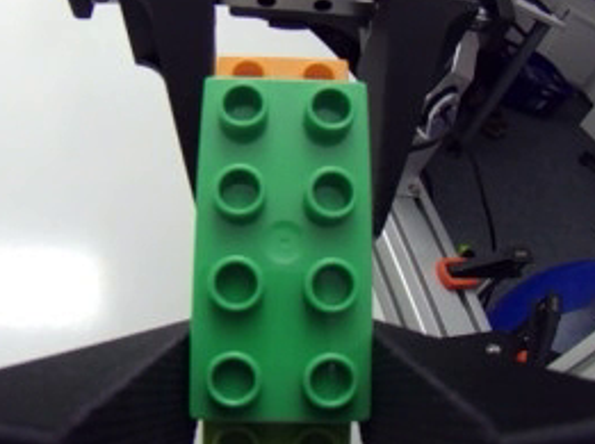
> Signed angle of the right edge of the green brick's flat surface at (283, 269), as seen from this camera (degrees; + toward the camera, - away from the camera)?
-1
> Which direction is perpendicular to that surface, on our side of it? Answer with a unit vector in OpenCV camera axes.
x=0.04, y=-0.21, z=-0.98
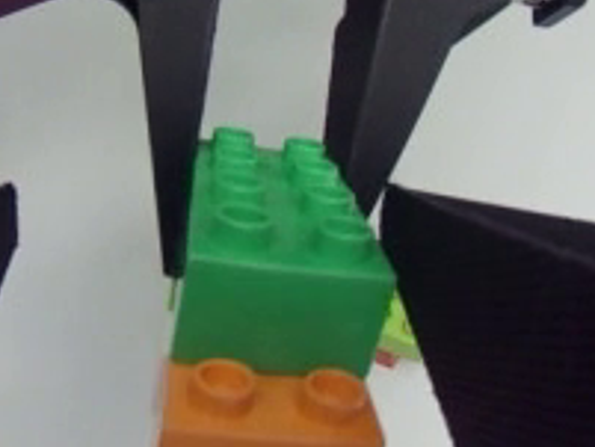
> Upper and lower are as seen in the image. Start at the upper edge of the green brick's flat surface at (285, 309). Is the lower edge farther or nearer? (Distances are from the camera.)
farther
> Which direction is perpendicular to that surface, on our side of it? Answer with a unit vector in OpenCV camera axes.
x=0.16, y=0.31, z=-0.94
